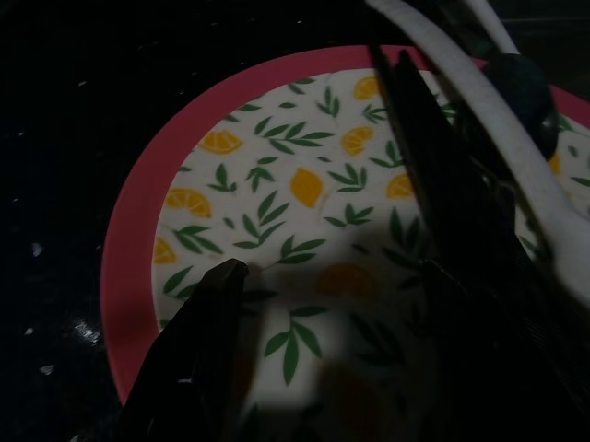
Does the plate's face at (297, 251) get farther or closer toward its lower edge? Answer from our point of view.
closer
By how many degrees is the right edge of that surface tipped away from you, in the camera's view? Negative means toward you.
5
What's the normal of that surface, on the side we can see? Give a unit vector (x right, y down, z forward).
(0.08, -0.54, -0.84)
